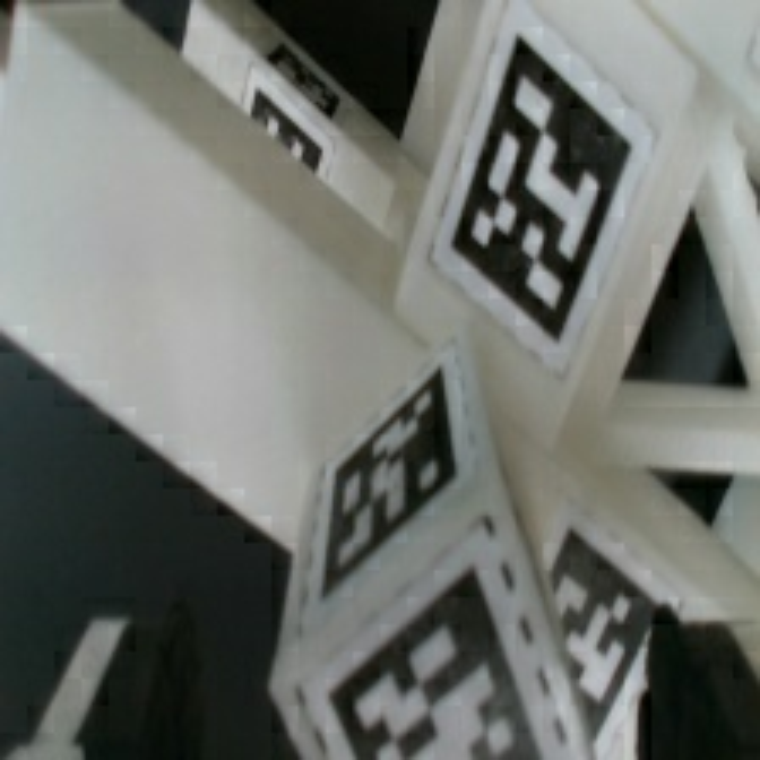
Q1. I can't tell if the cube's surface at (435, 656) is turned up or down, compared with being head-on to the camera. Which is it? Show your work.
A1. Normal (right, down, forward): (-0.03, 0.37, -0.93)
Result: down

